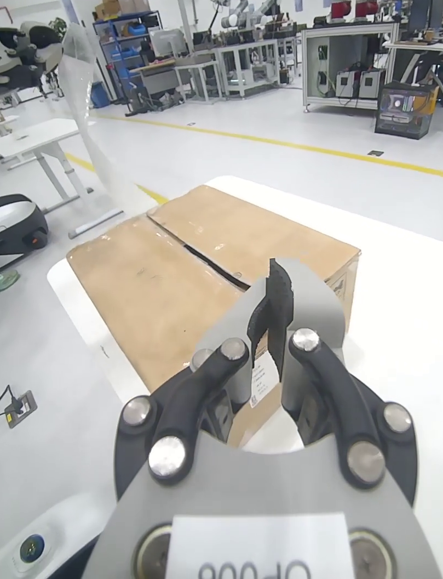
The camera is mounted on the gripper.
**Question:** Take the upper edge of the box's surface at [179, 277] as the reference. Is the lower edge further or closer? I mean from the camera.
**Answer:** closer

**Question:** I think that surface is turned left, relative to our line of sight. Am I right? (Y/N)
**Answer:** Y

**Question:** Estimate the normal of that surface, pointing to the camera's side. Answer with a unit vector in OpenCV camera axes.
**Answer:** [-0.25, -0.66, -0.71]

